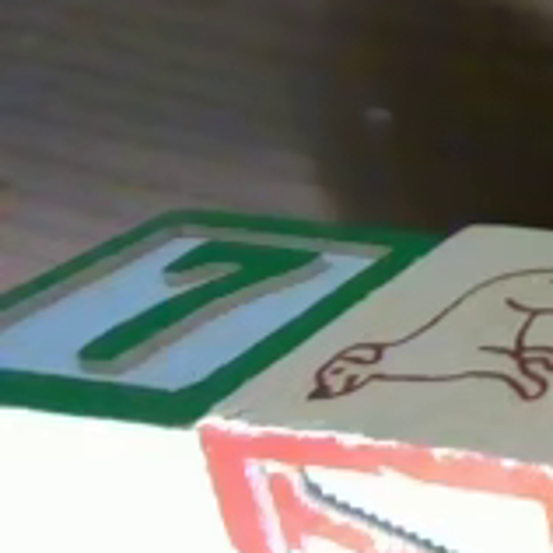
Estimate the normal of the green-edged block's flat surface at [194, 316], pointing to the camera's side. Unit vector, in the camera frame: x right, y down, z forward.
(-0.34, -0.83, -0.45)

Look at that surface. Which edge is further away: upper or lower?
The upper edge

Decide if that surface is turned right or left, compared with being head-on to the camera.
Left

